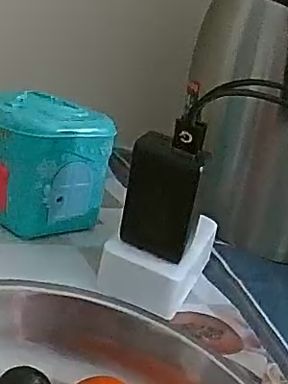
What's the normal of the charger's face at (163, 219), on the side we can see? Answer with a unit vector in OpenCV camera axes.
x=-0.26, y=0.32, z=-0.91
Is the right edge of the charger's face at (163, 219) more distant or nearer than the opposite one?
Nearer
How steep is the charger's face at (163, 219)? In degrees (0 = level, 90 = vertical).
88 degrees
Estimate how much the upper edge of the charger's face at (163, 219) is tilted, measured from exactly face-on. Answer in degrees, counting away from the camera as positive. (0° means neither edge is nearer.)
-21
